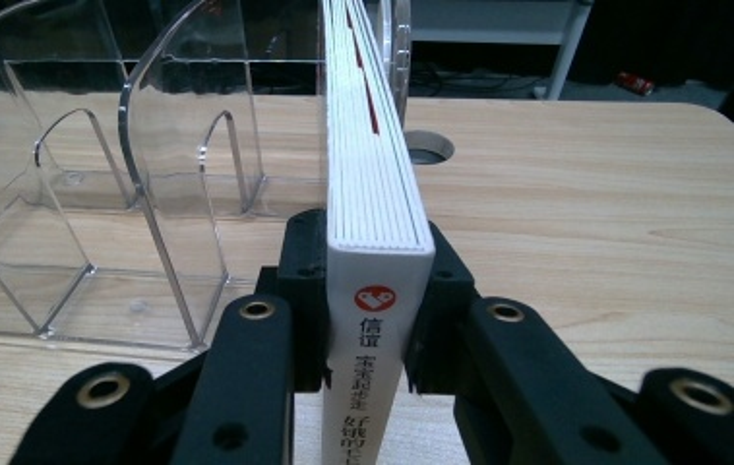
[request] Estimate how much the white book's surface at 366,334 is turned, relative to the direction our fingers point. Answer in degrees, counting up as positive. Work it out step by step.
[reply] Normal (right, down, forward): x=0.08, y=0.57, z=-0.82
Fingers: x=-0.10, y=-0.31, z=0.95
Result: -17
